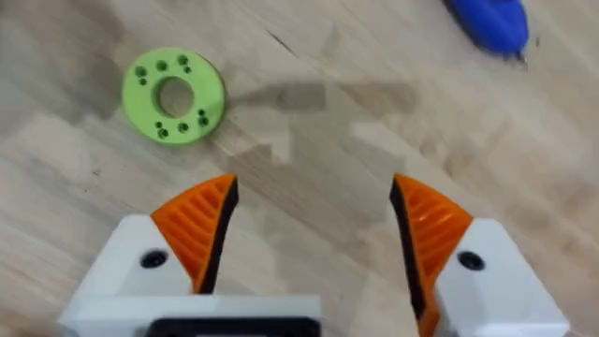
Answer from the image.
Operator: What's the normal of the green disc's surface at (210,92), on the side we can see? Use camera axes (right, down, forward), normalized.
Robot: [0.10, 0.19, -0.98]
